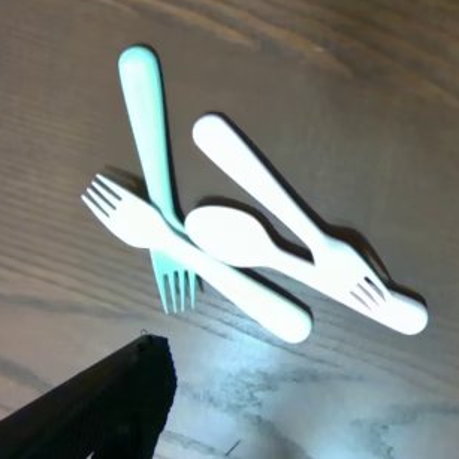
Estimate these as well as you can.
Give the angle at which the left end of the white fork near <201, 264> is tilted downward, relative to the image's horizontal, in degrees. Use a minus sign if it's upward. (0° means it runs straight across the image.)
-33
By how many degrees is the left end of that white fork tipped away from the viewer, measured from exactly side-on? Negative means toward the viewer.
1
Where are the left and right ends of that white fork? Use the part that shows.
<86, 187> and <308, 334>
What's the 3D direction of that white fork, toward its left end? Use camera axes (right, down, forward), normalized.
(-0.82, -0.57, 0.01)
